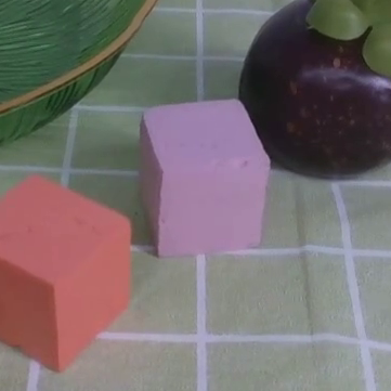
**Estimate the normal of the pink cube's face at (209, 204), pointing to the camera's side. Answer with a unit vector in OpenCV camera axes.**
[0.15, 0.62, -0.77]

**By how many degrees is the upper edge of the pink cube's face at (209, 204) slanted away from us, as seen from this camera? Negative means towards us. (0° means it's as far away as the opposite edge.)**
-40

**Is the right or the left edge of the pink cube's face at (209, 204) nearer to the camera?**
left

